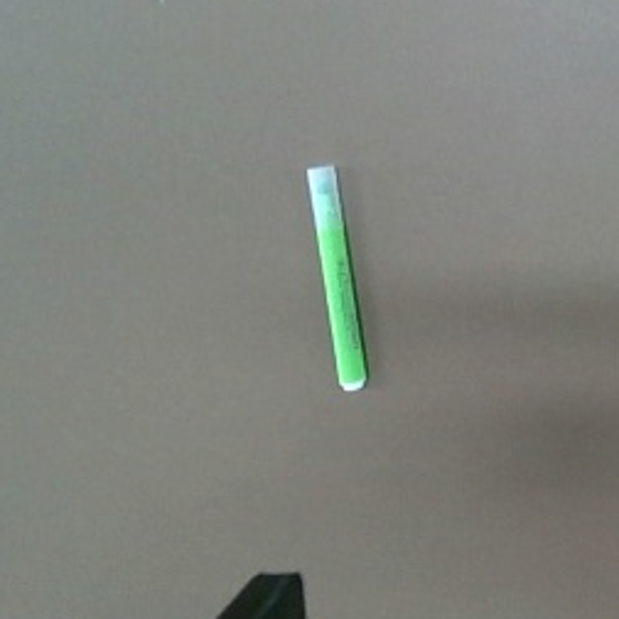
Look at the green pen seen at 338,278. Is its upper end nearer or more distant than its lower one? nearer
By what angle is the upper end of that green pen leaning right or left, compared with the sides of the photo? 9 degrees left
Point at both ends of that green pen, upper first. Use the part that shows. 320,167 and 355,390
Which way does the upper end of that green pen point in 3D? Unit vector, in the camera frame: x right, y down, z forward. x=-0.16, y=-0.97, z=-0.18
